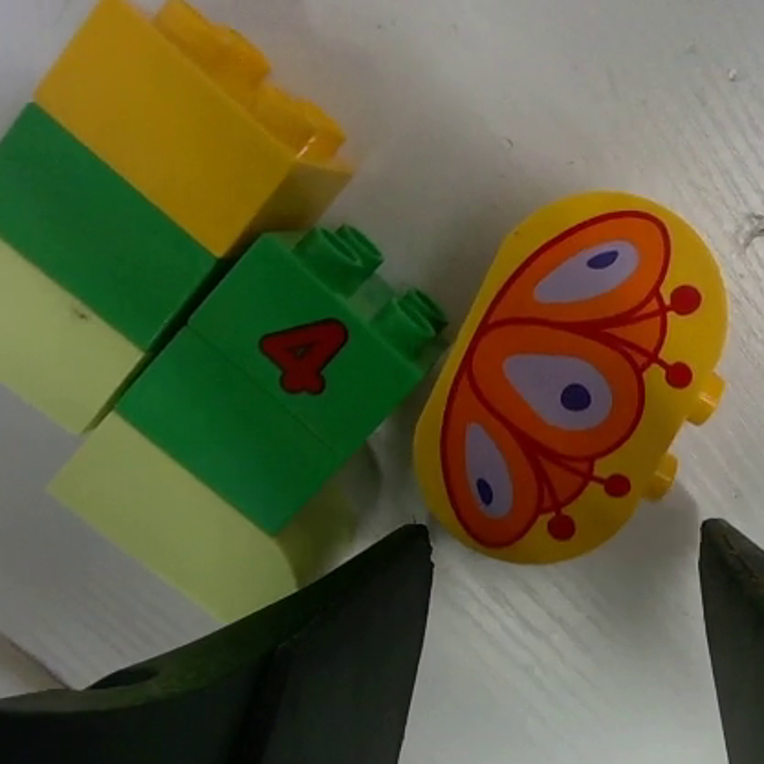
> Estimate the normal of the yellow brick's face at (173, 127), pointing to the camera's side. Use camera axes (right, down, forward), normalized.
x=-0.22, y=0.22, z=-0.95
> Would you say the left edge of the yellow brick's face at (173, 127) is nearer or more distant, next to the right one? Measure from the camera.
More distant.
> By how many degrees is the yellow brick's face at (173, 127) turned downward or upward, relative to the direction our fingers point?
Up by 33°.
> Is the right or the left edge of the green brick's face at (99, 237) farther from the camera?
Left.
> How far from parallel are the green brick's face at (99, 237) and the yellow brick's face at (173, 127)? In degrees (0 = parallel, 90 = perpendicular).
0°.
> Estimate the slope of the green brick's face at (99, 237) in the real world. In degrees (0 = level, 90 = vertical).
0°.
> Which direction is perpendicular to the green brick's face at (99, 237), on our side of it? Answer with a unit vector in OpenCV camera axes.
x=-0.22, y=0.22, z=-0.95
